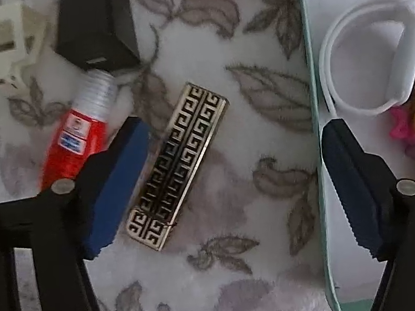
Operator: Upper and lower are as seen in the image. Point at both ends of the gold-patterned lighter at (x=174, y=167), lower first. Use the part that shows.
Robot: (x=142, y=244) and (x=207, y=89)
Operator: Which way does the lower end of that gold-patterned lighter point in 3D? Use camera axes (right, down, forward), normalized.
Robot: x=-0.38, y=0.92, z=0.08
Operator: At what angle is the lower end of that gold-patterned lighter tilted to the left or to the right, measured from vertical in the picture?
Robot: to the left by 23 degrees
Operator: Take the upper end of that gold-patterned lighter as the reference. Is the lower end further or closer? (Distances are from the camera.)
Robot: further
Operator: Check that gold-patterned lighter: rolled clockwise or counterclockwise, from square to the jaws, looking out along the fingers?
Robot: clockwise
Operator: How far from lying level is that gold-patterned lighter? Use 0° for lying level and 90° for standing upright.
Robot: 0 degrees
